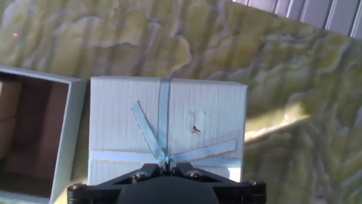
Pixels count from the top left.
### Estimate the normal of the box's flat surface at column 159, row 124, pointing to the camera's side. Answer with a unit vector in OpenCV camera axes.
[0.03, 0.09, -1.00]

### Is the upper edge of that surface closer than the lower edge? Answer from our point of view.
Yes.

